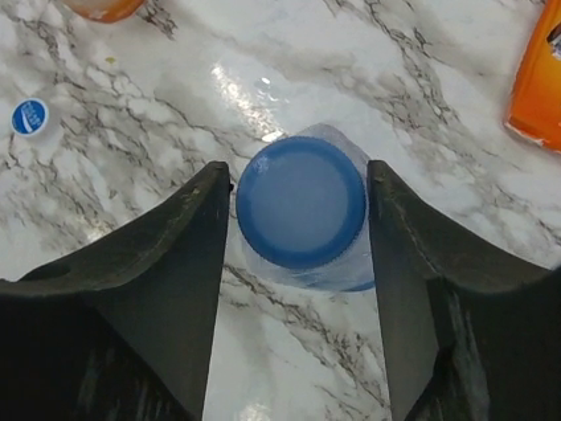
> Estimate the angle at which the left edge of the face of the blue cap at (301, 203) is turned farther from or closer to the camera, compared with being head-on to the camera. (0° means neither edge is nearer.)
8 degrees farther
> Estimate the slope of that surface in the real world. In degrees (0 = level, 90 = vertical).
1 degree
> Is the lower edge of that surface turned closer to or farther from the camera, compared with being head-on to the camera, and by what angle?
5 degrees closer
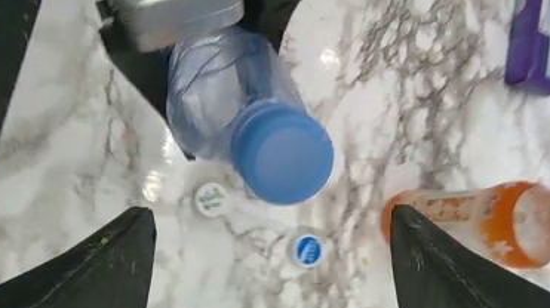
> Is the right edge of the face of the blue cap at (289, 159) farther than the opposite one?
Yep
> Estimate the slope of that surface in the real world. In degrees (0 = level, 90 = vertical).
24 degrees
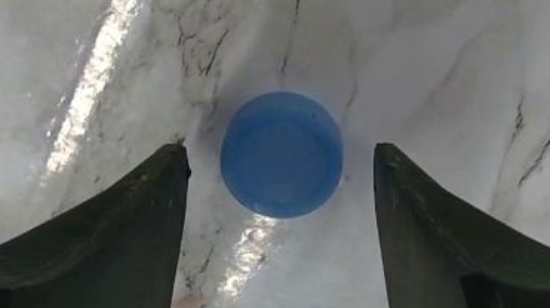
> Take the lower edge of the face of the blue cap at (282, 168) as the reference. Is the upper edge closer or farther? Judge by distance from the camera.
Closer
